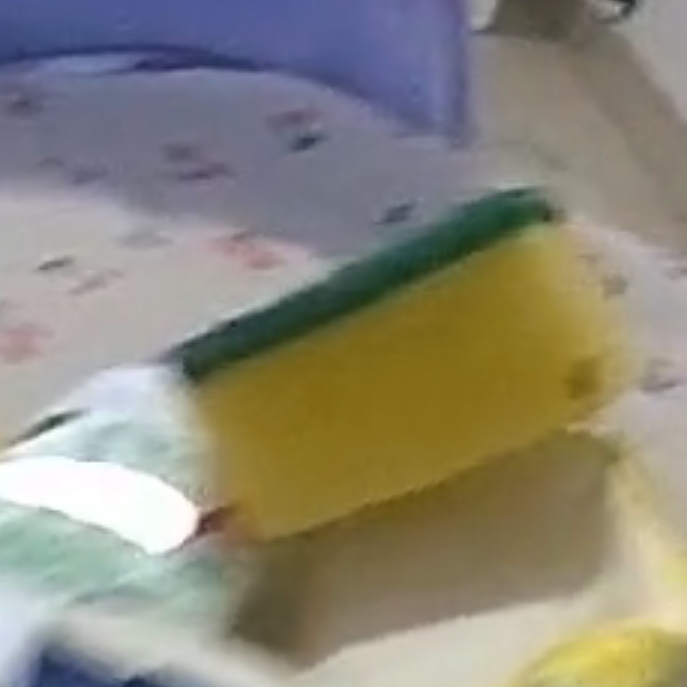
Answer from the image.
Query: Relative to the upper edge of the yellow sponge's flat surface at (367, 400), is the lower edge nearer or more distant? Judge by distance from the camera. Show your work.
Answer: Normal (right, down, forward): [-0.18, 0.33, -0.93]
Result: more distant
